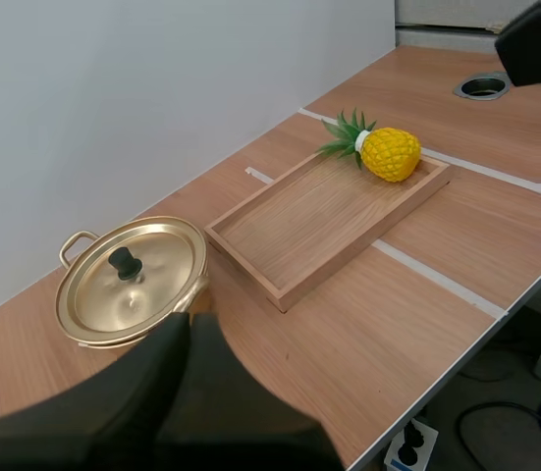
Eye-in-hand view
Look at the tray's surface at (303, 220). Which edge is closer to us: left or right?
The right edge
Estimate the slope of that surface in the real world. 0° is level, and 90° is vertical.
0°
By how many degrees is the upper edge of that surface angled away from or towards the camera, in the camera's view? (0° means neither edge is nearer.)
46° away from the camera
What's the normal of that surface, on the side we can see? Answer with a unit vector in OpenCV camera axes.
x=-0.23, y=-0.69, z=-0.69
